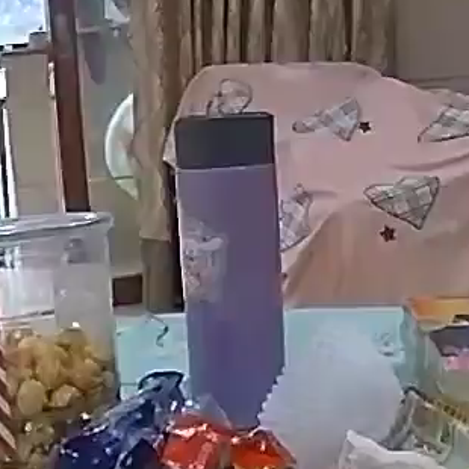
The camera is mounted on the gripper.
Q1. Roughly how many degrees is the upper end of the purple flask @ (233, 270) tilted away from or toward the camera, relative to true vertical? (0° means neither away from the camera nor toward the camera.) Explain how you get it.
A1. Ends: upper (226, 112); lower (239, 427)
Axis, lower to upper (right, down, forward): (-0.04, -0.99, -0.12)
Up: (-0.04, -0.99, -0.13)
Result: 1 degree away from the camera

